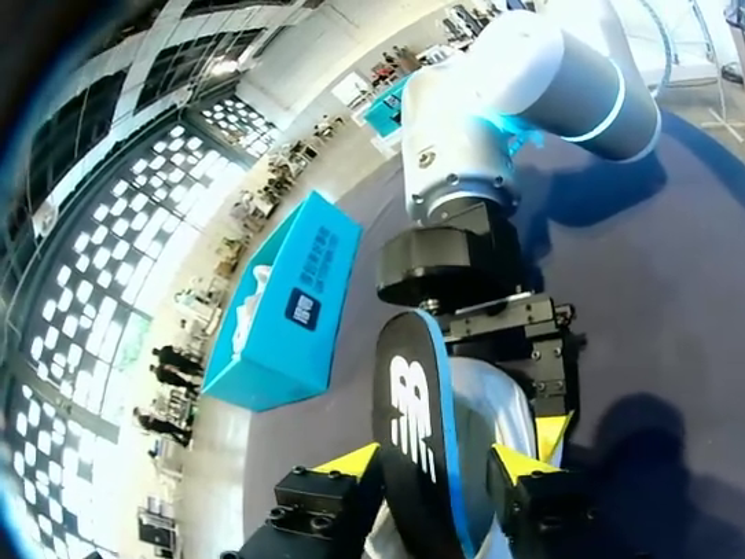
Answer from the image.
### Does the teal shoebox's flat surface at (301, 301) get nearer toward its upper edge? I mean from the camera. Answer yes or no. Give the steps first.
Normal (right, down, forward): [0.69, -0.41, -0.60]
Result: no

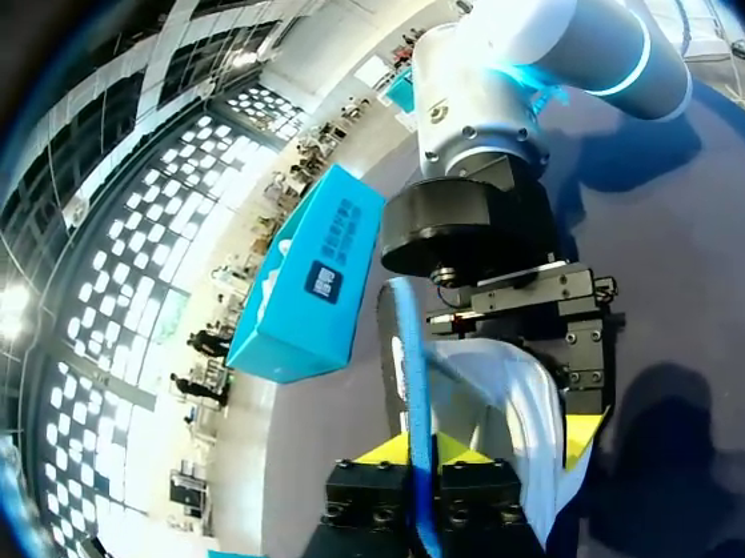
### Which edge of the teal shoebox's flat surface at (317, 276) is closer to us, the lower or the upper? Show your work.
Normal (right, down, forward): [0.59, -0.38, -0.71]
Result: lower

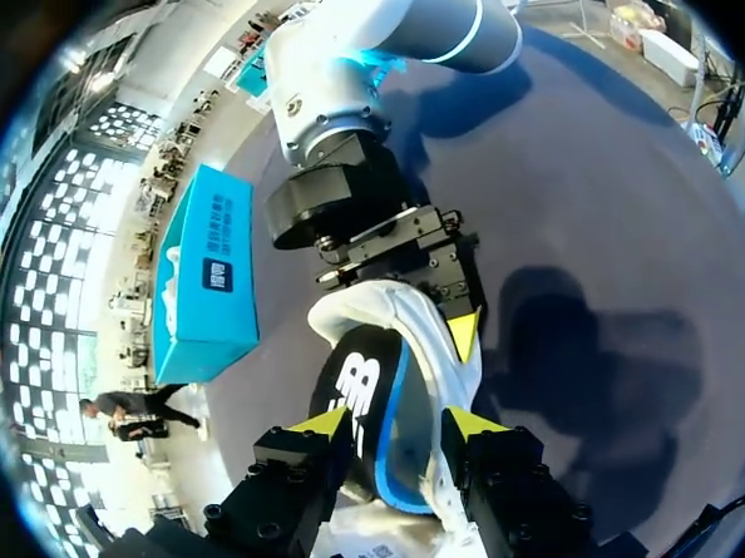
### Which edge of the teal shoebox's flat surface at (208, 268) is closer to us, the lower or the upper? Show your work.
Normal (right, down, forward): [0.76, -0.46, -0.46]
Result: lower

